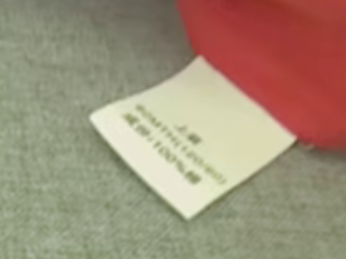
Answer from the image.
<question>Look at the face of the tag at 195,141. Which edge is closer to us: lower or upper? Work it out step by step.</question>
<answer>Normal (right, down, forward): (0.30, -0.67, -0.67)
Result: Lower.</answer>
